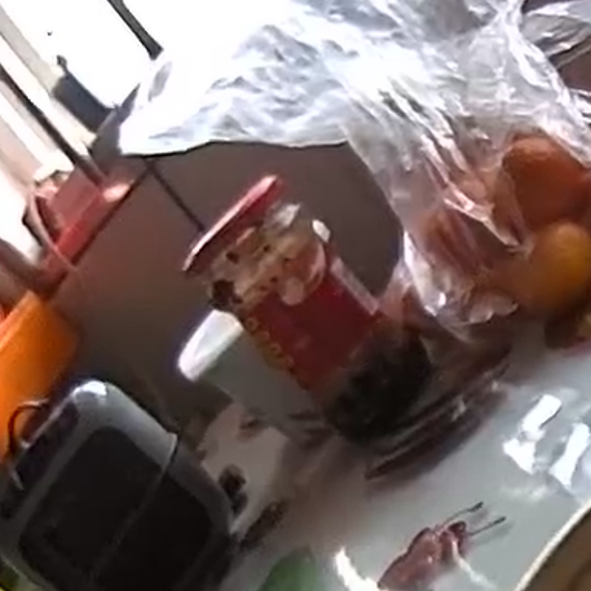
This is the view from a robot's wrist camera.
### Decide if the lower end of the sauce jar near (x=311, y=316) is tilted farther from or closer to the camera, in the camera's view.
Farther

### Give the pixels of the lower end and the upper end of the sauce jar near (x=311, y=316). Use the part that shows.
(x=402, y=419) and (x=225, y=211)

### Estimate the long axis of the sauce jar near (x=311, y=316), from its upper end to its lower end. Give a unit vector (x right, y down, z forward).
[0.66, 0.73, 0.19]

